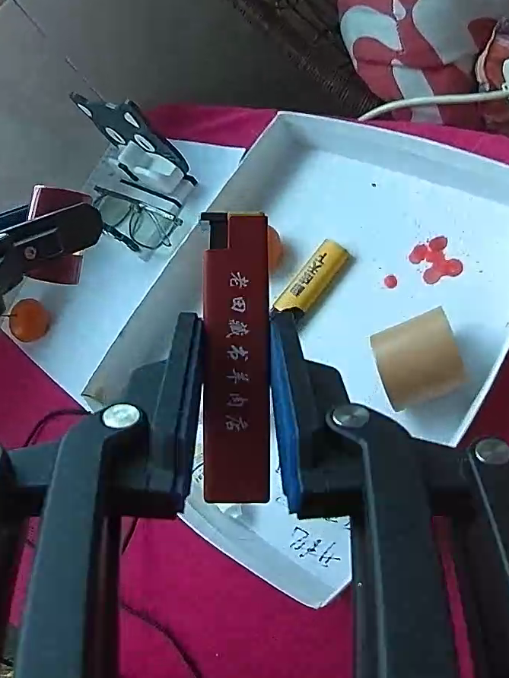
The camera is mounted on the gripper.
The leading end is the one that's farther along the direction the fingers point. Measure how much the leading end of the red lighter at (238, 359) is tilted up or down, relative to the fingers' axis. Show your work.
Ends: upper (240, 213); lower (236, 503)
Axis, lower to upper (right, down, forward): (0.01, -0.99, 0.12)
Fingers: (-0.04, -0.52, 0.85)
Result: Up by 52 degrees.
